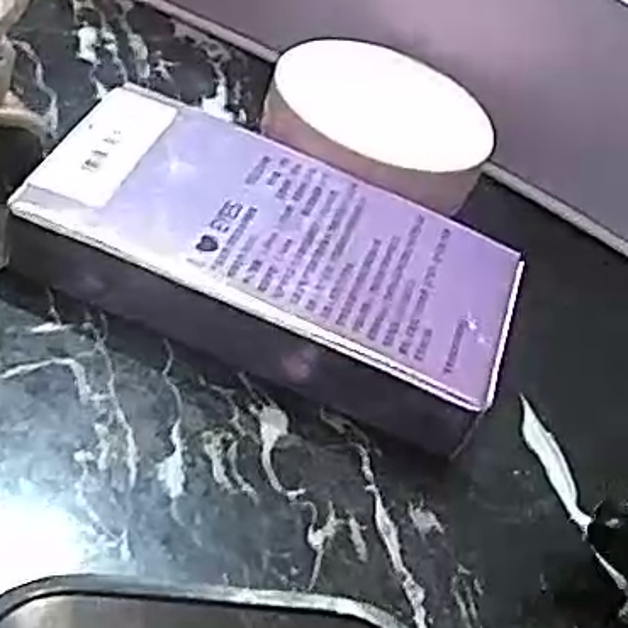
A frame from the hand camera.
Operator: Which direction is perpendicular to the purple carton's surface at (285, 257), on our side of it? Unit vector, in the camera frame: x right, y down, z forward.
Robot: x=0.29, y=-0.70, z=-0.66
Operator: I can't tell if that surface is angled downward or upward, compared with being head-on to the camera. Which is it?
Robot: up
